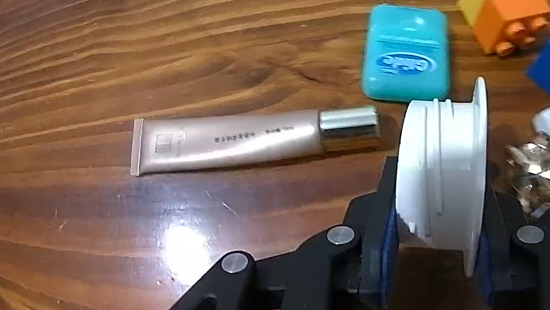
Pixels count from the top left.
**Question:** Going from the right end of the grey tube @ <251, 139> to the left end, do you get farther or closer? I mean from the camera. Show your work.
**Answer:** Ends: left <127, 150>; right <378, 124>
Axis, right to left (right, down, forward): [-0.94, 0.11, 0.32]
Result: farther

